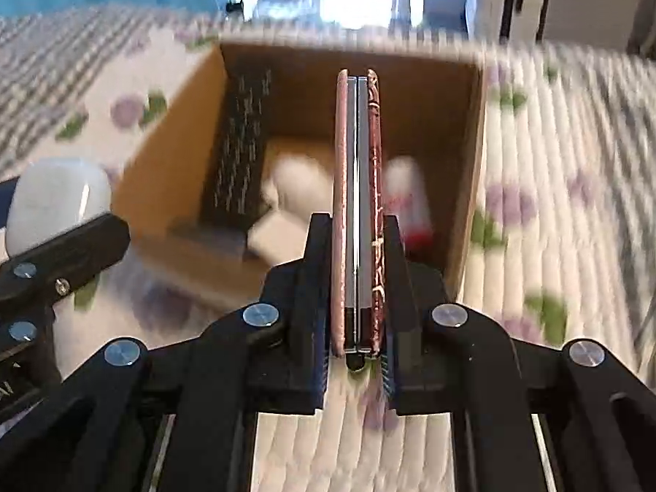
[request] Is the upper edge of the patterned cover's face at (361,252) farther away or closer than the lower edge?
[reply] farther away
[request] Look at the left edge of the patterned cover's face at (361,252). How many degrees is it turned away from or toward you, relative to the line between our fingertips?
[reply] 0 deg
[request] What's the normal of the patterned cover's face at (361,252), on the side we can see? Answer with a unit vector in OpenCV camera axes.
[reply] x=-0.04, y=-0.27, z=-0.96
